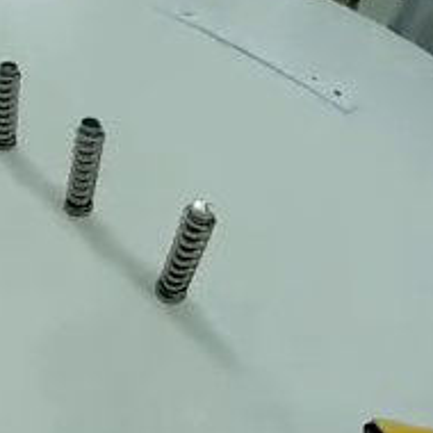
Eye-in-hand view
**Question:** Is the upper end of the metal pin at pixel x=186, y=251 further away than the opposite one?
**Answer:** no

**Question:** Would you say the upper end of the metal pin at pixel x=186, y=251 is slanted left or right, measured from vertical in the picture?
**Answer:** right

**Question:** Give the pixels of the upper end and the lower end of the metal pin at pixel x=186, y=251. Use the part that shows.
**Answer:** x=205, y=202 and x=165, y=301

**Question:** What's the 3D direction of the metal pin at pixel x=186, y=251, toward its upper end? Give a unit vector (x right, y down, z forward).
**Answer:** [0.31, -0.74, -0.60]

